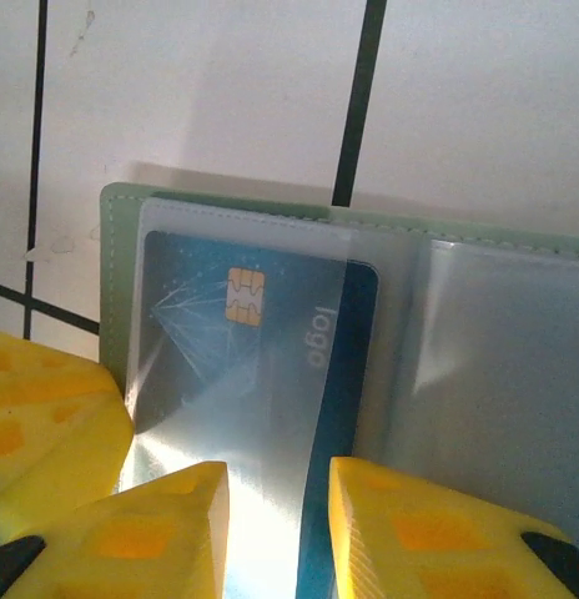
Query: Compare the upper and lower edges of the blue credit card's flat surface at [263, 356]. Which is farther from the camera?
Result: Lower.
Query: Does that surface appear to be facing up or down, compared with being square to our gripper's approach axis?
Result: Up.
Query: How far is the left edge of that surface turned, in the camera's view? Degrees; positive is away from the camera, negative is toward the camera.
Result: 32
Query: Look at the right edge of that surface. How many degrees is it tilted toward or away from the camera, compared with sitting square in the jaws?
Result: Toward by 30°.
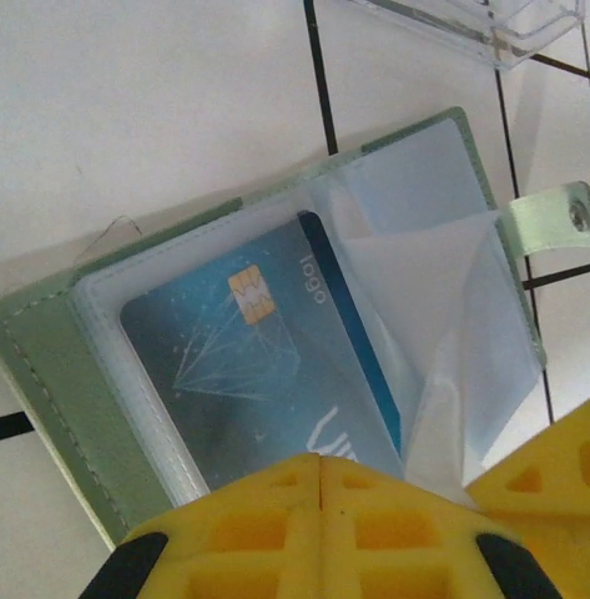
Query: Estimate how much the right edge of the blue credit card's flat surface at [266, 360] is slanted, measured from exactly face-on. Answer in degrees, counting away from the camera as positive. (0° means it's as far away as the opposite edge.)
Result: 33
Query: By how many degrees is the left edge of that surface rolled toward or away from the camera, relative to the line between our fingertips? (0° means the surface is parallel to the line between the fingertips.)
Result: Toward by 38°.
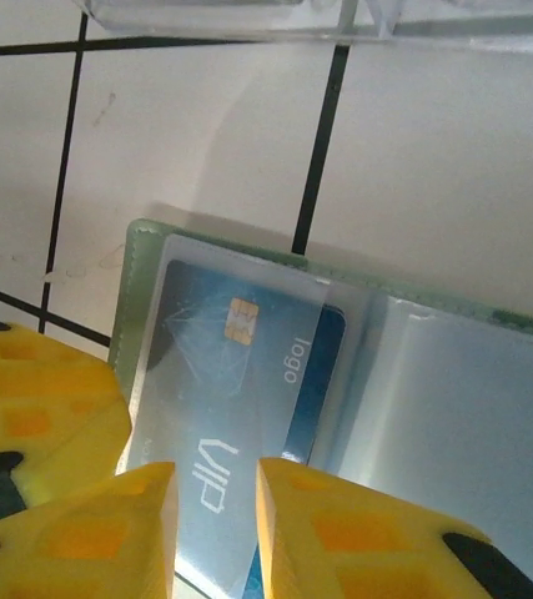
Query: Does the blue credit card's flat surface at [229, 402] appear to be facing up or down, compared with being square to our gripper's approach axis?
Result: Up.
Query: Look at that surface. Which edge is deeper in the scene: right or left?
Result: Left.
